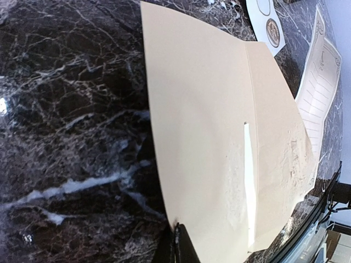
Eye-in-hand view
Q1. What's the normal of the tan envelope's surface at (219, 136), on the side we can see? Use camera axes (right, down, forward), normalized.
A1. x=0.56, y=0.04, z=-0.83

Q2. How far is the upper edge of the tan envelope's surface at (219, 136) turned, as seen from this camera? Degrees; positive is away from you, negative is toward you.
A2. -5

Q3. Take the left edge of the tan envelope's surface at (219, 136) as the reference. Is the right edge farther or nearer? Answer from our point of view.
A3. Farther.

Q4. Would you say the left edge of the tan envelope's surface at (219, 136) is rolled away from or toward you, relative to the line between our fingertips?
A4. Toward me.

